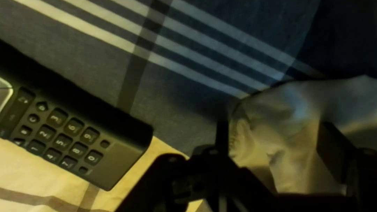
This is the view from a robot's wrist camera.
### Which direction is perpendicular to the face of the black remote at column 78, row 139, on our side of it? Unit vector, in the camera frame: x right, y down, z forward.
(-0.01, 0.41, -0.91)

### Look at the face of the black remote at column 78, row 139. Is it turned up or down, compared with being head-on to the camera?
down

